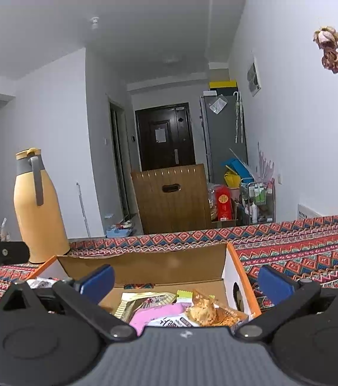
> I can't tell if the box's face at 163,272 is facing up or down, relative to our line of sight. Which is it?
Down.
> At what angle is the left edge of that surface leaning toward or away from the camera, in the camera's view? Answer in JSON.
{"direction": "away", "degrees": 8}
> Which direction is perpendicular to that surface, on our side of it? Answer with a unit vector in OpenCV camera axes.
[-0.10, 0.17, -0.98]
